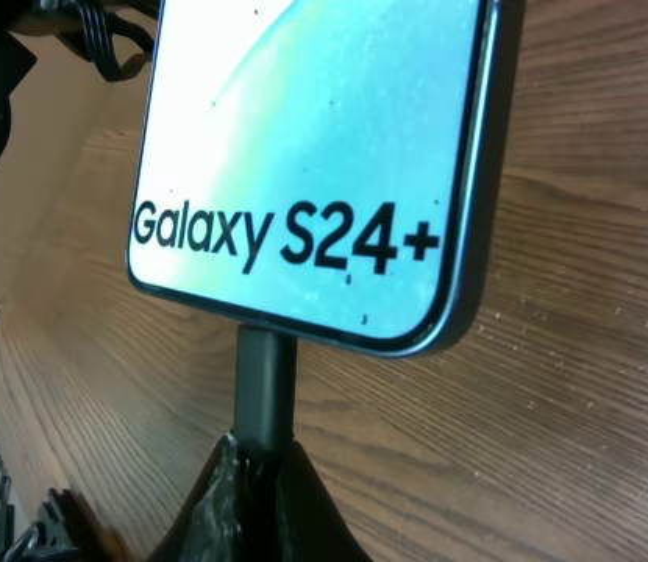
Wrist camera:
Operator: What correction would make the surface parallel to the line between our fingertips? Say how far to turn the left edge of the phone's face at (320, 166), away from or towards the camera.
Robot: Turn it towards the camera by 43 degrees.
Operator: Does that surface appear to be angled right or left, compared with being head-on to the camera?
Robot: Left.
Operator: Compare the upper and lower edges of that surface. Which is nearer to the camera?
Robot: Lower.
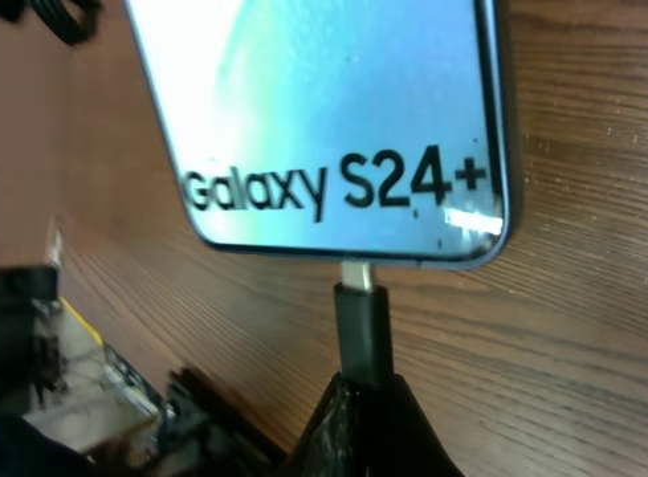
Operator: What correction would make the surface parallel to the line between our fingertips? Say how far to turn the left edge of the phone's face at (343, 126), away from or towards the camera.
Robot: Turn it towards the camera by 31 degrees.
